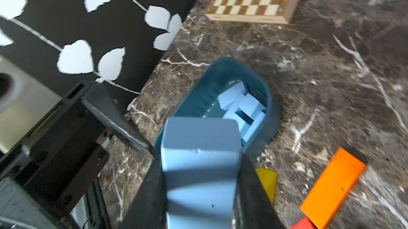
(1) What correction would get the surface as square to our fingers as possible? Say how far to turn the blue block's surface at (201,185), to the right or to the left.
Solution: 0°.
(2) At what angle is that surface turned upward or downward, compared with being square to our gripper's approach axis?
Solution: 8° up.
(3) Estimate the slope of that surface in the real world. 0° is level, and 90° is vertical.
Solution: 68°.
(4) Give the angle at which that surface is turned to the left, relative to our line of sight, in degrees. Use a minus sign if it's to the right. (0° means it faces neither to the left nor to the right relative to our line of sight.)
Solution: -1
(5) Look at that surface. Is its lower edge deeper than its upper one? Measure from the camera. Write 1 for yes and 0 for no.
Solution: 1
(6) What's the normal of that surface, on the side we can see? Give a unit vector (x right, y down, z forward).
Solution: x=0.02, y=0.59, z=-0.81
